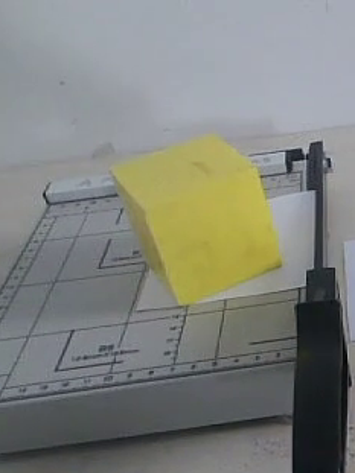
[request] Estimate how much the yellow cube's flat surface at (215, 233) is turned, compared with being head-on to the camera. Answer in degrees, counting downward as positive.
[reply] 24
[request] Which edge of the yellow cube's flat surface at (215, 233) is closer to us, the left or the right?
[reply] Left
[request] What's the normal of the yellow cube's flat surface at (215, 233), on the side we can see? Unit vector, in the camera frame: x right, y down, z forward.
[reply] x=0.30, y=0.38, z=-0.87
